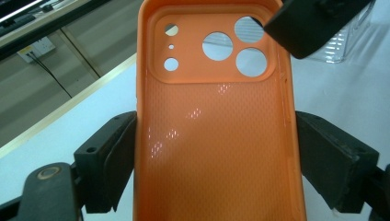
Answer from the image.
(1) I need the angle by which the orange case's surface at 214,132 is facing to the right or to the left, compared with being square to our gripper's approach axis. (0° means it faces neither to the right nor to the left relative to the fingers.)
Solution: 0°
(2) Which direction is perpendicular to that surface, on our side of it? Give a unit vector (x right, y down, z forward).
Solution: [0.00, -0.16, -0.99]
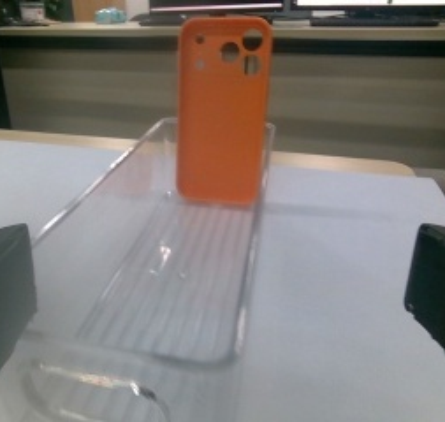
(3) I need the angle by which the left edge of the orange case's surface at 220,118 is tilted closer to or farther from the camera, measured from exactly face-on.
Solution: 8° farther
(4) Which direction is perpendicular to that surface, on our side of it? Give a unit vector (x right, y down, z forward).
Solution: [-0.13, 0.27, -0.95]
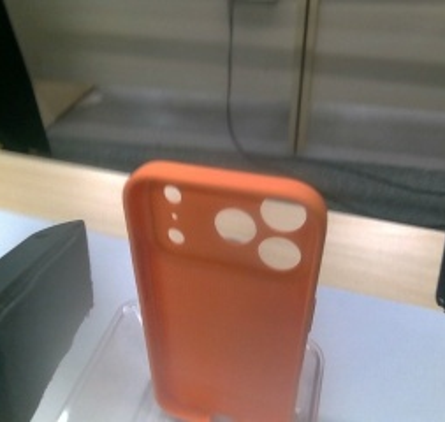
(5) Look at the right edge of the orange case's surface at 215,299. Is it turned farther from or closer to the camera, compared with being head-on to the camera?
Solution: closer
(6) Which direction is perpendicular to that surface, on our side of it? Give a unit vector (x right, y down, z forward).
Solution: [-0.26, 0.50, -0.83]
